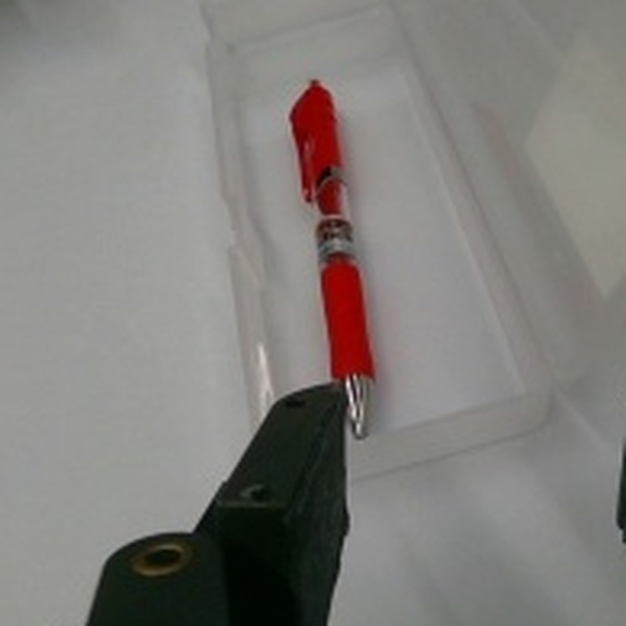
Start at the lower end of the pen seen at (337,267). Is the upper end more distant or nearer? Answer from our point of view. more distant
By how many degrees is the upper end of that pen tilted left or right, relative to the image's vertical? 9 degrees left
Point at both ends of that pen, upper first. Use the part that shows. (307,82) and (365,437)
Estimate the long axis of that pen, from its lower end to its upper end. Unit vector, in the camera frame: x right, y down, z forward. (-0.10, -0.77, 0.63)
